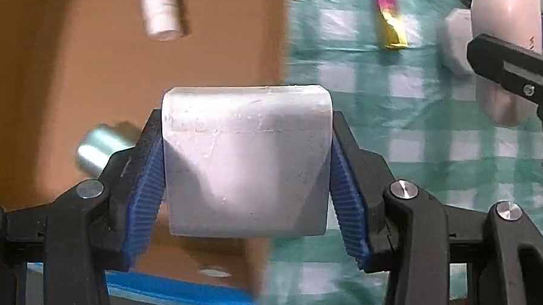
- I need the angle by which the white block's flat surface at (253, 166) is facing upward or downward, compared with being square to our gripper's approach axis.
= Upward by 20°.
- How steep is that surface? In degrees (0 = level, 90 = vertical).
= 17°.
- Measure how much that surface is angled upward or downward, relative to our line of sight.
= Downward by 18°.
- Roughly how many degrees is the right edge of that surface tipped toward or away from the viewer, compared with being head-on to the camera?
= Away from the viewer by 3°.
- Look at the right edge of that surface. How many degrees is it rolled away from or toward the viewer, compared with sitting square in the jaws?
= 0°.
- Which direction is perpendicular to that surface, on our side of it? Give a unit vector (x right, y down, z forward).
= x=0.09, y=0.27, z=-0.96
